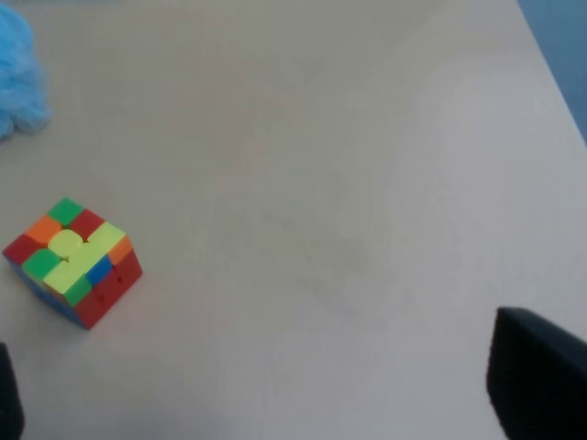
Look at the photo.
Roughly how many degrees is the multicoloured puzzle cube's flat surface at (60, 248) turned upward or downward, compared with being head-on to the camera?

35 degrees up

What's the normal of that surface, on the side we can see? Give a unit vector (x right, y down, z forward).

(0.00, -0.59, -0.81)

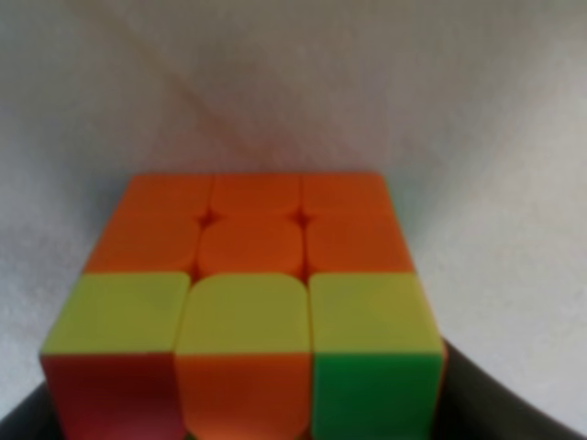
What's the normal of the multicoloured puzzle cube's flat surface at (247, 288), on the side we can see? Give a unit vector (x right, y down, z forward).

(0.01, -0.84, -0.54)

